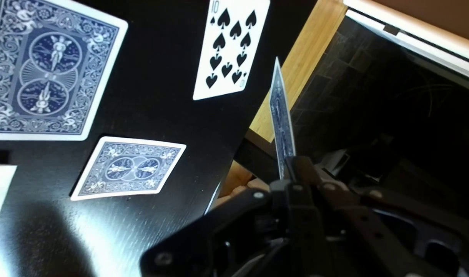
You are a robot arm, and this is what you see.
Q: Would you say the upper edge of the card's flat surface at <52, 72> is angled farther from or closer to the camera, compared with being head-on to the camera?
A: Closer.
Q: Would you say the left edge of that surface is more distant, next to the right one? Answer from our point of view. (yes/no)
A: No.
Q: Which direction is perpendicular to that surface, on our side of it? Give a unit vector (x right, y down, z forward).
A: (0.64, 0.57, -0.51)
